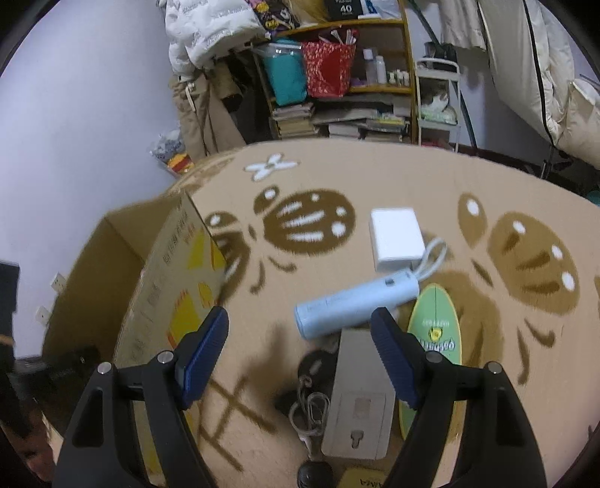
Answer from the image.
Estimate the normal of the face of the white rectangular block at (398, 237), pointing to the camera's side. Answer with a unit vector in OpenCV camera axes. (-0.17, -0.57, -0.81)
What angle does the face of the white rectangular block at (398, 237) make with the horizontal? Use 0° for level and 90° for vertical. 7 degrees
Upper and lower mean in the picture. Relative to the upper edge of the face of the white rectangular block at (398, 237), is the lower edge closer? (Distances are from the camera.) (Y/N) Y
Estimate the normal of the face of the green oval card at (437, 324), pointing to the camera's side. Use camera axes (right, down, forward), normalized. (-0.16, -0.63, -0.76)
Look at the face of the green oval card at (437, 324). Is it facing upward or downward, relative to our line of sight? up
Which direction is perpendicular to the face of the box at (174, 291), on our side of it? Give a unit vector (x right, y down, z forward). (0.99, -0.09, -0.10)
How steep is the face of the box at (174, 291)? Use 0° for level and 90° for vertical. 86 degrees
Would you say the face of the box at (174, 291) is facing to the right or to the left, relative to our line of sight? right
